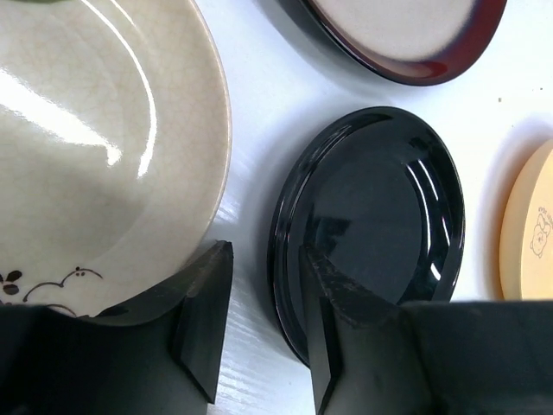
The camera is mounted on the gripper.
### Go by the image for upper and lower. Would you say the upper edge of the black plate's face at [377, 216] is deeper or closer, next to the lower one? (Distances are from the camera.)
Closer

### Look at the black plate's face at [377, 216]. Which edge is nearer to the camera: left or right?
Left

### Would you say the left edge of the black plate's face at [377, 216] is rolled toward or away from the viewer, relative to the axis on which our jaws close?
Toward

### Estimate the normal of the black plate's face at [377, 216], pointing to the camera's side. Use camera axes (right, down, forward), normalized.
[0.48, 0.13, -0.87]

